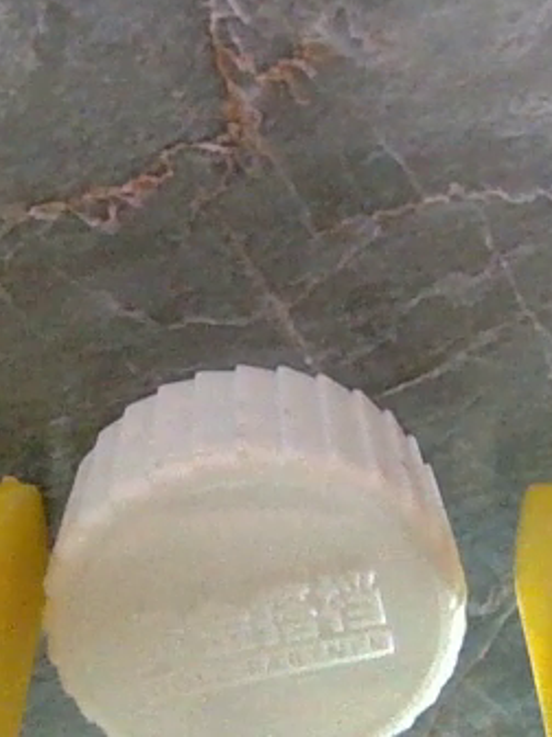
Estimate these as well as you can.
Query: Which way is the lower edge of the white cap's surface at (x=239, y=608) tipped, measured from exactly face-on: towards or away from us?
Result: away
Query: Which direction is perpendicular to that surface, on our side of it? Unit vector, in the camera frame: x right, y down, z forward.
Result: (0.02, 0.48, -0.88)
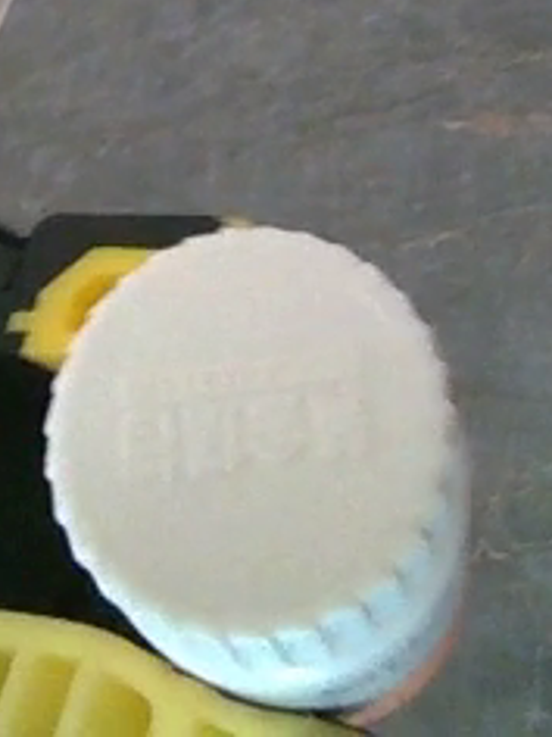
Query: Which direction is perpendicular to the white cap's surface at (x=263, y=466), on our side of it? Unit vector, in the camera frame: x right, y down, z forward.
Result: (-0.10, -0.29, -0.95)
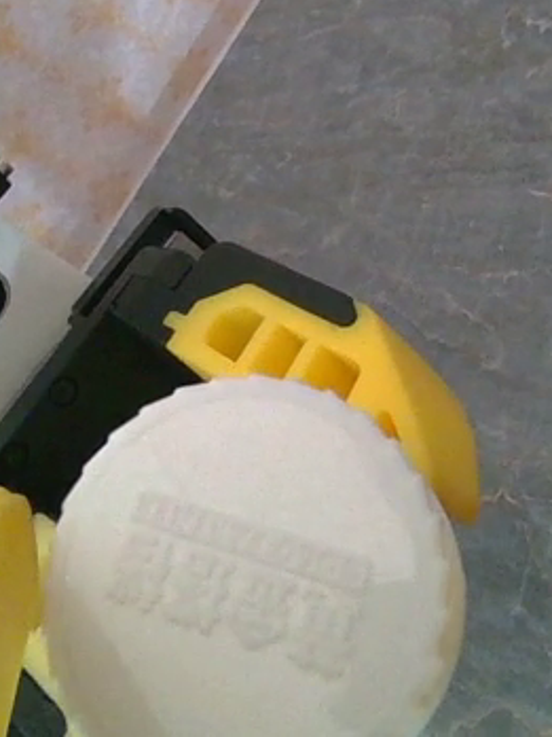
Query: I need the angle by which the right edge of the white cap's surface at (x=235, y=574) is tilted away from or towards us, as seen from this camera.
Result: 11° towards
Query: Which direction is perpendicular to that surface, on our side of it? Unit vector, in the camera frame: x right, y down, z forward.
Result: (-0.15, -0.22, -0.97)
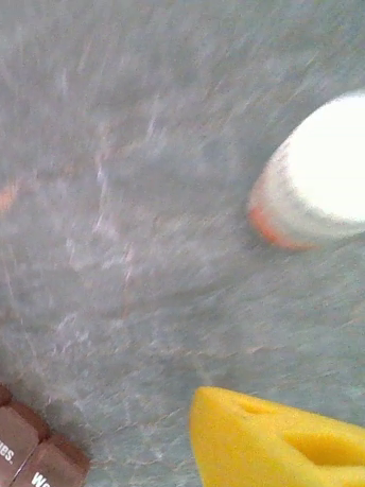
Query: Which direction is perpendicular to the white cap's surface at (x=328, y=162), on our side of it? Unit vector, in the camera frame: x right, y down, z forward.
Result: (-0.03, -0.12, -0.99)
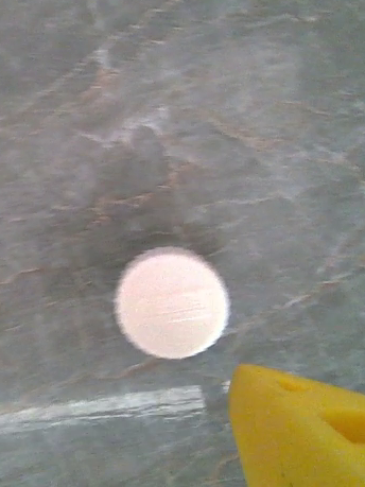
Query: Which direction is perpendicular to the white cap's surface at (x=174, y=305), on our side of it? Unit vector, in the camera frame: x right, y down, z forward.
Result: (0.08, 0.14, -0.99)
